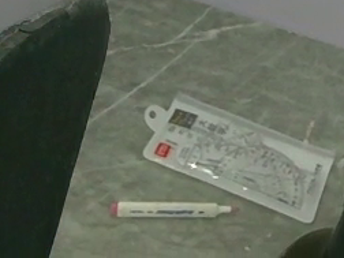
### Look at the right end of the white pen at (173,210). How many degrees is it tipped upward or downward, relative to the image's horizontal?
0 degrees

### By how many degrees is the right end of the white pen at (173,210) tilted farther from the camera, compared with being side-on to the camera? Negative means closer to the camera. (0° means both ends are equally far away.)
-1

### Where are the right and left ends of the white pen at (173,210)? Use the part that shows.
(234,210) and (110,209)

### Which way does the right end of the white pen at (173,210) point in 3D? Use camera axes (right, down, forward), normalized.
[1.00, 0.06, -0.03]

